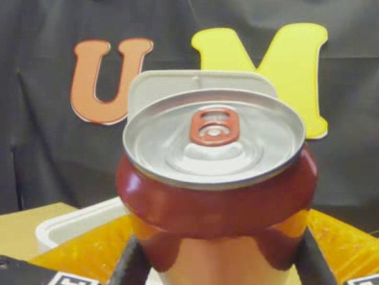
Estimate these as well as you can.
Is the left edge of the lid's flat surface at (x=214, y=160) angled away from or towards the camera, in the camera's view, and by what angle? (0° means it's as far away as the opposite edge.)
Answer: 3 degrees away.
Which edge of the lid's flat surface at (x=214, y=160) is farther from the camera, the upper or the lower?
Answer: Upper.
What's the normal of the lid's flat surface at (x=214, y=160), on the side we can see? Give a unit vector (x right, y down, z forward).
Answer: [-0.09, -0.69, -0.72]
